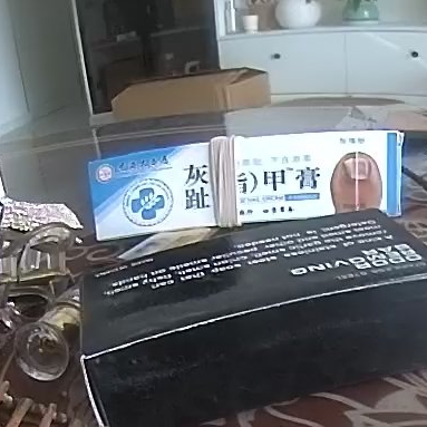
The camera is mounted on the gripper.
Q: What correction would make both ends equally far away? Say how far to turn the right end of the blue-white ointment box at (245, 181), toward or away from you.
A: Turn it 12° away from me.
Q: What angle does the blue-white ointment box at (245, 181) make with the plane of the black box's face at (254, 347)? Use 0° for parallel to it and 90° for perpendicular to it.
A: 20°.
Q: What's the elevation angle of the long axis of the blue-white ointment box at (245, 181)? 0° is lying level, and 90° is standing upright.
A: 1°.
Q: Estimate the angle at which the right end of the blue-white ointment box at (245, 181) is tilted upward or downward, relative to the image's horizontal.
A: 7° up.
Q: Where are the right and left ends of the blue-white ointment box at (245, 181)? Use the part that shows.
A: (402, 169) and (91, 208)
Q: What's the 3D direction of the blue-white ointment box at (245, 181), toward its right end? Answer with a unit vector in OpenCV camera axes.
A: [0.96, -0.11, -0.25]
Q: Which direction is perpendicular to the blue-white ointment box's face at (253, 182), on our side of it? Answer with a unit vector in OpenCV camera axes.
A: [-0.23, 0.13, -0.96]
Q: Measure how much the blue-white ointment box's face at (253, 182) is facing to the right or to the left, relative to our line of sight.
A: 10° left.
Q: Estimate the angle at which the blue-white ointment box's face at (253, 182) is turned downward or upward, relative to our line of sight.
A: 5° down.
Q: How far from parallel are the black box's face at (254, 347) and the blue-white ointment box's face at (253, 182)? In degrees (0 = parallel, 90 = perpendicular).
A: 25°.
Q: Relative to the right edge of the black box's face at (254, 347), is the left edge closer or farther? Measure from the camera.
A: Closer.
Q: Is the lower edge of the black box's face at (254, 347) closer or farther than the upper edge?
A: Farther.
